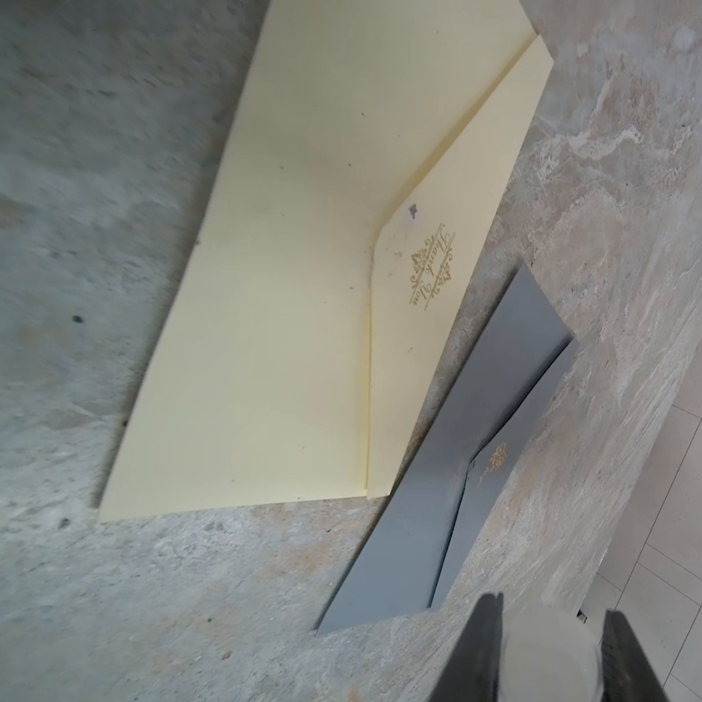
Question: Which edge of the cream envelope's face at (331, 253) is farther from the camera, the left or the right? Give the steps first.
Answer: Normal (right, down, forward): (0.48, 0.33, -0.81)
Result: the right edge

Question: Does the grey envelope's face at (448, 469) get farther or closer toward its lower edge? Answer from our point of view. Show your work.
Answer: Normal (right, down, forward): (0.50, 0.34, -0.80)
Result: farther

